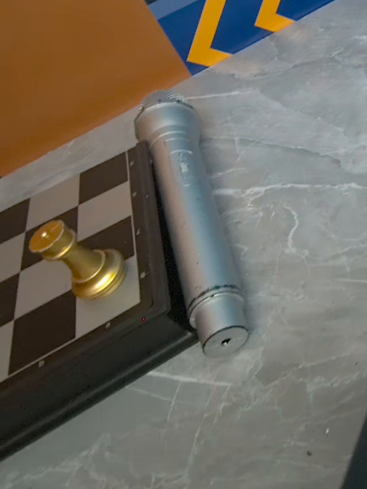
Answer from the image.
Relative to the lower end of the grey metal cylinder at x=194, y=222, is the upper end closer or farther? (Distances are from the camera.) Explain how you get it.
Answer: Ends: upper x=159, y=91; lower x=228, y=353
Axis, lower to upper (right, down, forward): x=-0.19, y=-0.72, z=0.67
Result: farther
